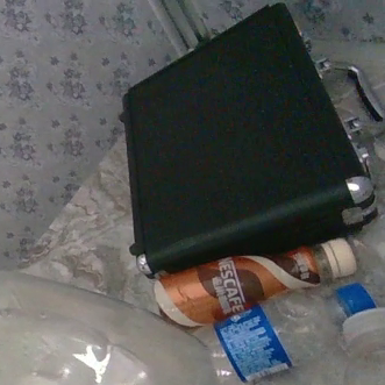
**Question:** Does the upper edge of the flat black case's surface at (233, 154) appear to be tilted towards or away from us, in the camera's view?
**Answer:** away

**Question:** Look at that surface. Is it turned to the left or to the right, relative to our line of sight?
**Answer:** left

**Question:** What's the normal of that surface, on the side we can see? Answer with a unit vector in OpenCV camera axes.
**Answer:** x=-0.40, y=-0.57, z=-0.72

